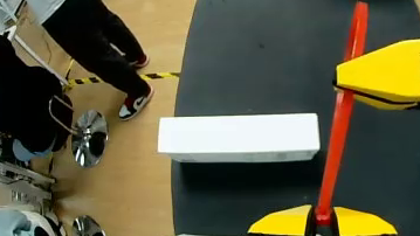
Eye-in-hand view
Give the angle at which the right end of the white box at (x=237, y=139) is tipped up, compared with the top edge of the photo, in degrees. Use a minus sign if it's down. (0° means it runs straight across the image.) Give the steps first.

Ends: right (x=318, y=137); left (x=158, y=139)
Result: 1

